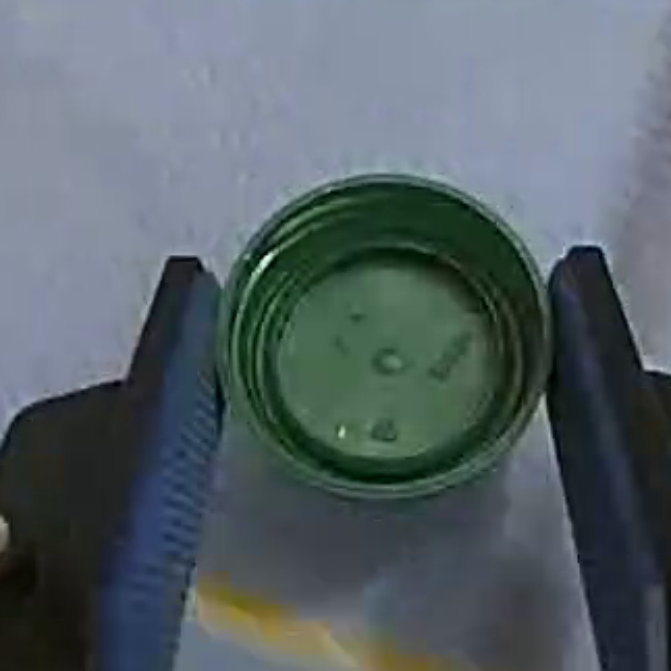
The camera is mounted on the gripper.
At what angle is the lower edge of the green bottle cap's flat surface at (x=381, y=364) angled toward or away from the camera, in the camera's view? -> 15 deg toward
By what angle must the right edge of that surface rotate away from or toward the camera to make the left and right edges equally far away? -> turn it 6 deg away from the camera
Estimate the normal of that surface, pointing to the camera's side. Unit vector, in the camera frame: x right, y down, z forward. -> [-0.14, -0.29, -0.95]
